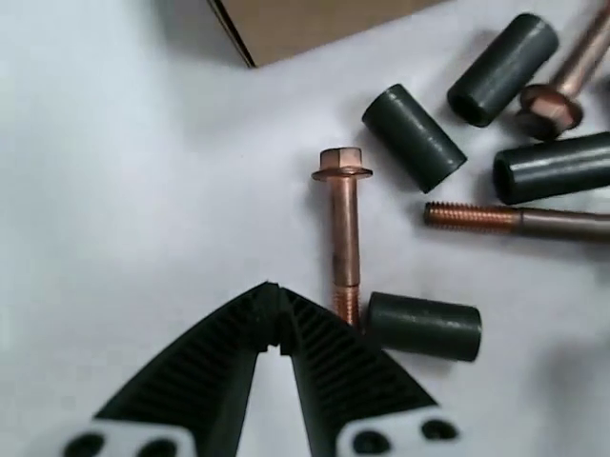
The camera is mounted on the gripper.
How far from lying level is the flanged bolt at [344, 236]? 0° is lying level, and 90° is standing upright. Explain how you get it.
Ends: upper [342, 148]; lower [346, 326]
Axis, lower to upper (right, down, forward): x=-0.03, y=-1.00, z=-0.07
Up: x=-0.12, y=-0.09, z=-0.99
Result: 9 degrees
